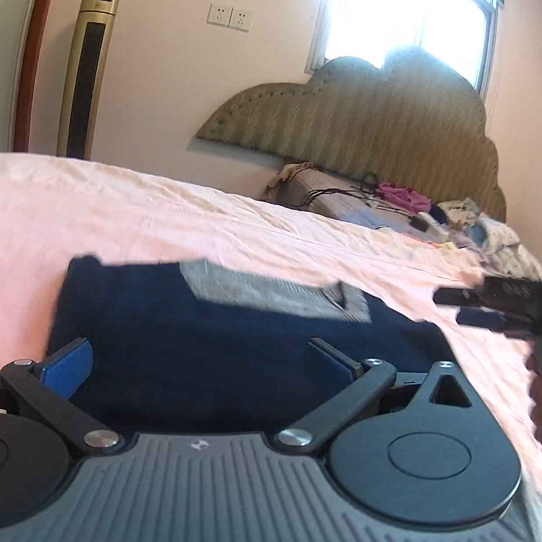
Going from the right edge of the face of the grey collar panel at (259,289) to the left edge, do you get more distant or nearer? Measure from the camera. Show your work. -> Normal (right, down, forward): [0.35, -0.84, -0.41]
Result: Nearer.
